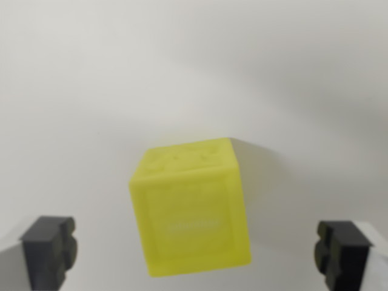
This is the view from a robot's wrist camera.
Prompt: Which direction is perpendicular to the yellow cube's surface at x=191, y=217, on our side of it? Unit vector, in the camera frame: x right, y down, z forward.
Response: x=-0.06, y=0.24, z=-0.97

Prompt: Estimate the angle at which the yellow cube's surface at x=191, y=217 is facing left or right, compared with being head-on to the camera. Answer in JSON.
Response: {"direction": "left", "degrees": 4}

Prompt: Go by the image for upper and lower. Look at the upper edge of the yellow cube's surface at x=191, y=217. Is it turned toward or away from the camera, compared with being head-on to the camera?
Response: toward

